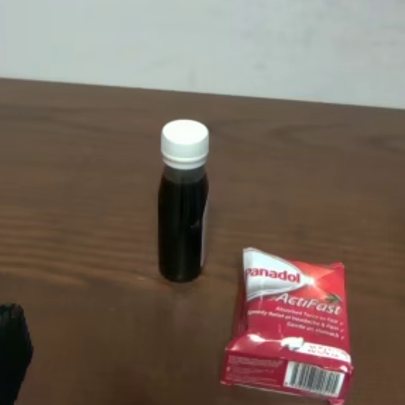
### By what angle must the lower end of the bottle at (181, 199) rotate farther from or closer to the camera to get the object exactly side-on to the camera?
Turn it 33 deg closer to the camera

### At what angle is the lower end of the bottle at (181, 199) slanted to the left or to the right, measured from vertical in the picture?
1 deg left

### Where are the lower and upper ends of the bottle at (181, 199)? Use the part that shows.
(180, 281) and (183, 120)

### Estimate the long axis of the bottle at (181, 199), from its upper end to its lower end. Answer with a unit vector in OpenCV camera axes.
(-0.03, 0.85, 0.53)

